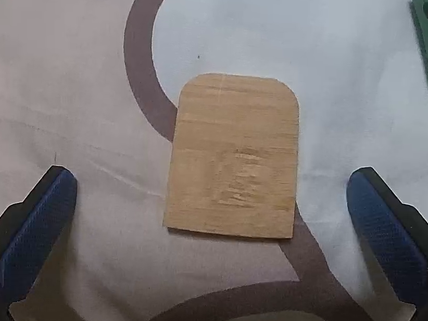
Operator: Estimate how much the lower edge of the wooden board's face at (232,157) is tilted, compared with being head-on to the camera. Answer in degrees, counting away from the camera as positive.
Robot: -7
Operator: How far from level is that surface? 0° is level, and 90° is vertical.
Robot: 3°
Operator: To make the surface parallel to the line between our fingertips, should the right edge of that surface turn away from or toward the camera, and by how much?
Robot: turn it 3° away from the camera
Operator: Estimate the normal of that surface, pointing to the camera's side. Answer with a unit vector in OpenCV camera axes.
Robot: x=-0.04, y=-0.12, z=-0.99
